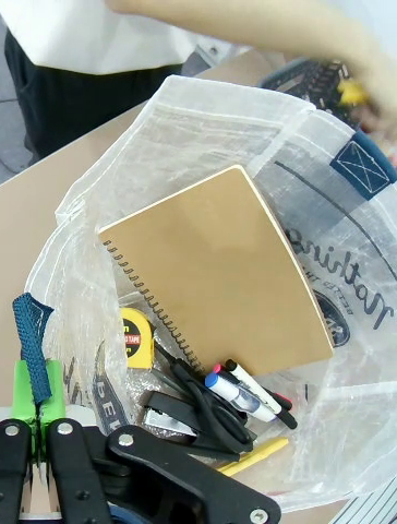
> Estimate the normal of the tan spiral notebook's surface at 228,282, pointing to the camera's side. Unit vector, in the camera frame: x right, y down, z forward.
[-0.15, 0.53, -0.83]
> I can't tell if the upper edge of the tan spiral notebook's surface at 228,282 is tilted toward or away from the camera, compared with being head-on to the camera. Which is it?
Toward
